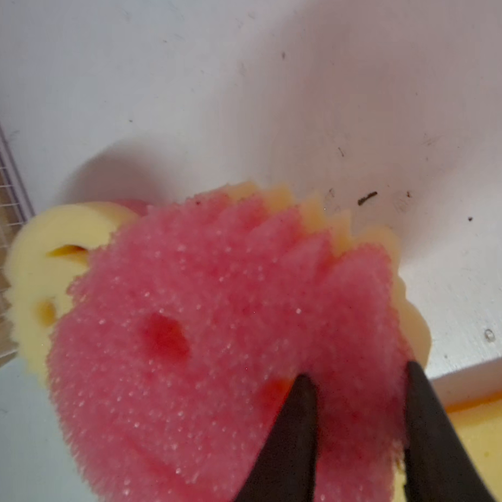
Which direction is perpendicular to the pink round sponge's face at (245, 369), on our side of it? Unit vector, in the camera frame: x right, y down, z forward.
x=-0.54, y=0.26, z=-0.80
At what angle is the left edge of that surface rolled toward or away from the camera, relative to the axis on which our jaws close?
Away by 18°.
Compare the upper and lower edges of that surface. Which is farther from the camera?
Lower.
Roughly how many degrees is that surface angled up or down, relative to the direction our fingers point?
Up by 21°.
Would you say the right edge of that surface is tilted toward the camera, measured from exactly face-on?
Yes.
